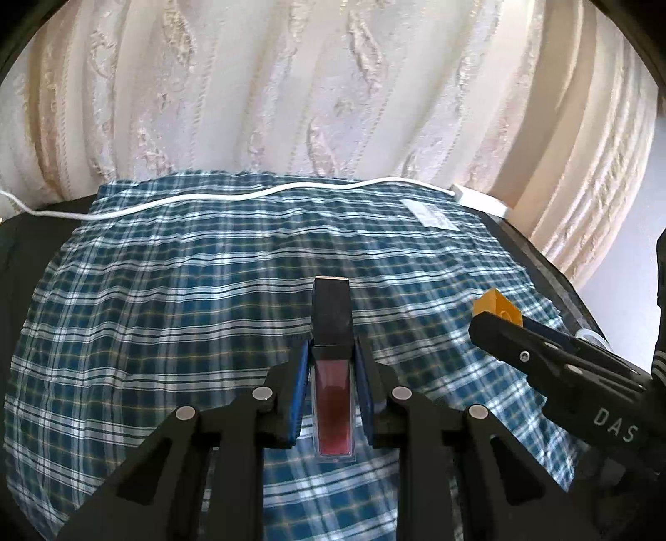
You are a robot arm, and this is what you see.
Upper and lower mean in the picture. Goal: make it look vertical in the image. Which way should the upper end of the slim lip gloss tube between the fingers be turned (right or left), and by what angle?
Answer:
turn it 1° left
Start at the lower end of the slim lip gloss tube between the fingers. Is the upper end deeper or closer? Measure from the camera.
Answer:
deeper
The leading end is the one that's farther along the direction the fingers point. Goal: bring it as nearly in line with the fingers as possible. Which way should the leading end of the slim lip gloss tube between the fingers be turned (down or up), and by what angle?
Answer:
turn it 39° down
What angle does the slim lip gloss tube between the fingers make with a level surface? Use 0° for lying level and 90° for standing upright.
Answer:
10°
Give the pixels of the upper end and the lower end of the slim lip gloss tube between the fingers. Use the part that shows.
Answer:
(332, 276) and (331, 461)
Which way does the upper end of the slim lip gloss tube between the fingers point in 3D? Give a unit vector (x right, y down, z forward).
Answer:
(0.00, -0.79, 0.61)
